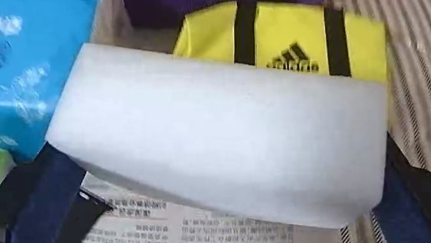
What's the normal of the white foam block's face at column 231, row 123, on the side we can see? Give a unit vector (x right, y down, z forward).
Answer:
x=-0.09, y=-0.30, z=-0.95
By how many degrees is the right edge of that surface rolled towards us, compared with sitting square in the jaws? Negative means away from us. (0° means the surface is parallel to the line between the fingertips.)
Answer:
5
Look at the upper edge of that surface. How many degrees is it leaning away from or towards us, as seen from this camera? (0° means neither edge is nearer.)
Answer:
Away from us by 17 degrees.
